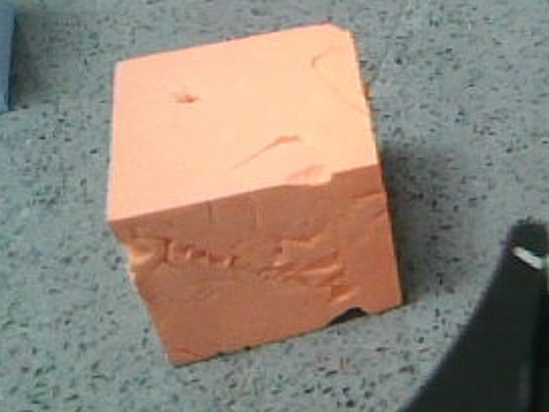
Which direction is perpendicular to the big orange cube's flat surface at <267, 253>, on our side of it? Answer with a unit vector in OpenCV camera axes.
(0.11, 0.72, -0.69)
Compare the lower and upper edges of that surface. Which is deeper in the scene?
the lower edge
